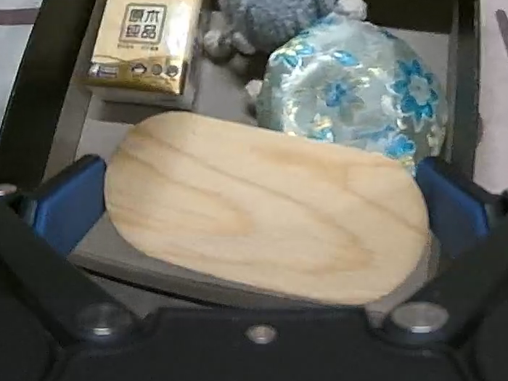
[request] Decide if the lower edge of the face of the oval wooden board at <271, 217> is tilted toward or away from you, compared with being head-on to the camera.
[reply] Toward me
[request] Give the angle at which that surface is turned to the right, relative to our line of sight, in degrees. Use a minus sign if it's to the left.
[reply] -2
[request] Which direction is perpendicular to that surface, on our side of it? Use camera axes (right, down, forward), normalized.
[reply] x=-0.06, y=-0.26, z=-0.96
